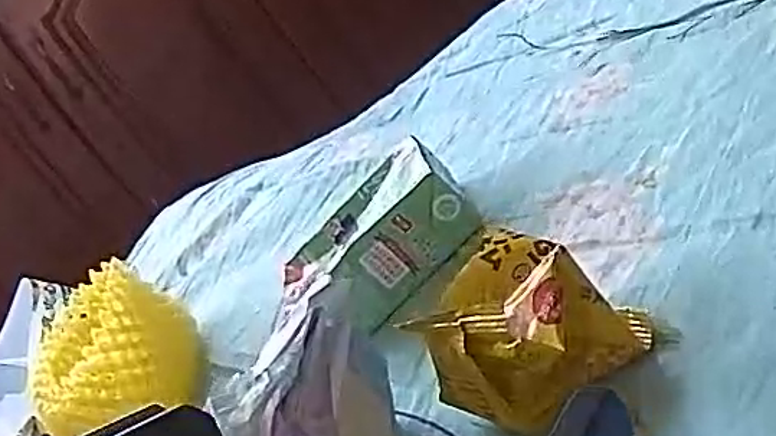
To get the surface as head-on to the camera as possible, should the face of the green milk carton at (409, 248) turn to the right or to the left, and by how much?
Turn it left by 9°
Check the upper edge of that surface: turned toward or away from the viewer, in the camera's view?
Toward
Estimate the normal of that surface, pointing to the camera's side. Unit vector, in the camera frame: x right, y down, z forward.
(0.11, 0.41, -0.90)
